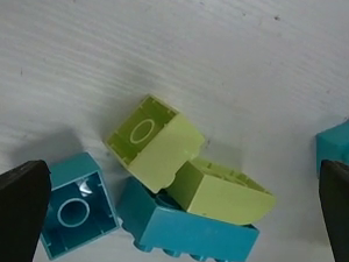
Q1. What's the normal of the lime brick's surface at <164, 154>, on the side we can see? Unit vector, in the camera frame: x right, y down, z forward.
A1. (0.38, 0.28, -0.88)

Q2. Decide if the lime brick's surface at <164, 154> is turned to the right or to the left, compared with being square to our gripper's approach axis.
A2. To the right

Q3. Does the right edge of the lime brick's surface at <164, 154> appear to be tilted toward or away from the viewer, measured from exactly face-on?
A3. Away from the viewer

